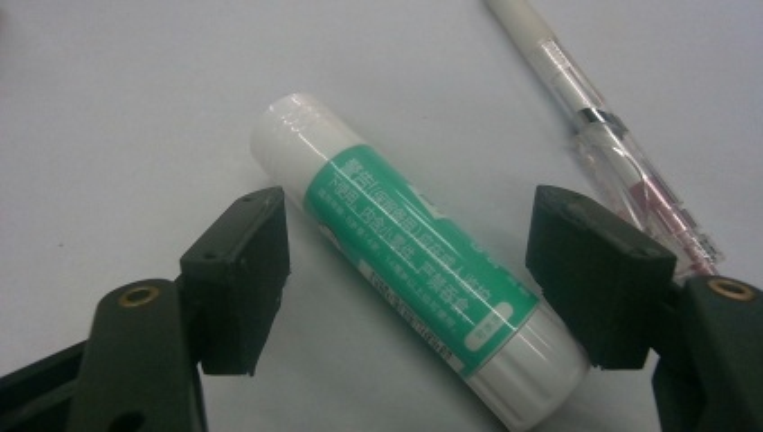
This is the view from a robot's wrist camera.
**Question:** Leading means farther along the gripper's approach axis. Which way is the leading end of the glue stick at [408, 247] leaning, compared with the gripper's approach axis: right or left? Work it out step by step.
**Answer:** Ends: upper [271, 105]; lower [560, 404]
Axis, lower to upper (right, down, forward): x=-0.65, y=-0.67, z=0.35
Fingers: x=-0.01, y=-0.29, z=0.96
Result: Left

